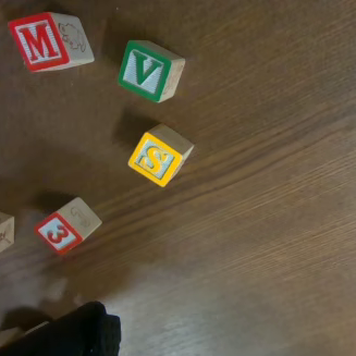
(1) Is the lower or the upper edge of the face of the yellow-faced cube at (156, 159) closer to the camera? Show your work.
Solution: Normal (right, down, forward): (-0.30, 0.34, -0.89)
Result: the upper edge
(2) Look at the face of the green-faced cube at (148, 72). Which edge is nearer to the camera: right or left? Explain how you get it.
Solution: Normal (right, down, forward): (-0.31, 0.35, -0.88)
Result: the right edge
